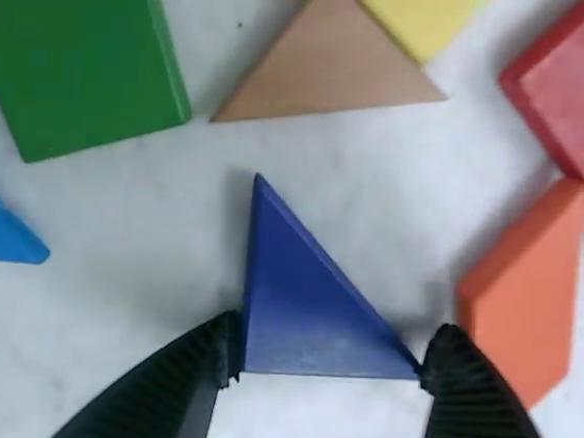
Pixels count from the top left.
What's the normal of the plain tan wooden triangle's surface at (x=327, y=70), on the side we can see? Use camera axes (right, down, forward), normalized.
(0.16, 0.32, -0.93)
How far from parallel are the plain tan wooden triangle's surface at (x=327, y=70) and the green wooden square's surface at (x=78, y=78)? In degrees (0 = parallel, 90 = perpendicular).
1°.
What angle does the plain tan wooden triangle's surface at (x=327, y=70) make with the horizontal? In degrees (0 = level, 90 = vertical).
2°.
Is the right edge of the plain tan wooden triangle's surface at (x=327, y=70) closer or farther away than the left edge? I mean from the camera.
Farther away.
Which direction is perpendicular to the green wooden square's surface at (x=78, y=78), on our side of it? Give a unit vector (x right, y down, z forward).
(0.18, 0.30, -0.94)
